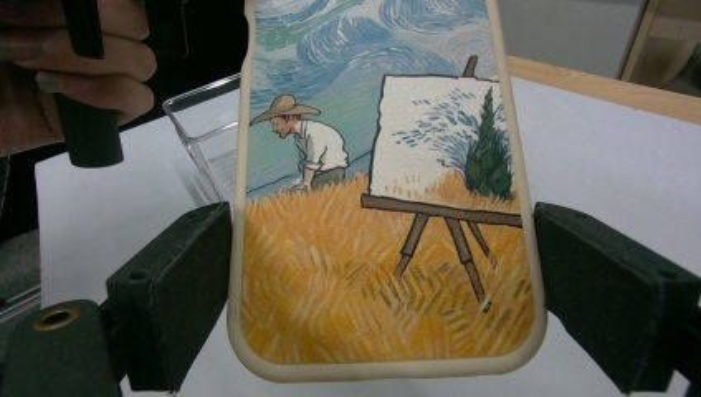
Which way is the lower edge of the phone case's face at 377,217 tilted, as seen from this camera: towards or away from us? towards us
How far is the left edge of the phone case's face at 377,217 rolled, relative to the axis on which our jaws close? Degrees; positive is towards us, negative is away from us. -3
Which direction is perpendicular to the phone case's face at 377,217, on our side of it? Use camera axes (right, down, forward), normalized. [-0.04, -0.29, -0.96]
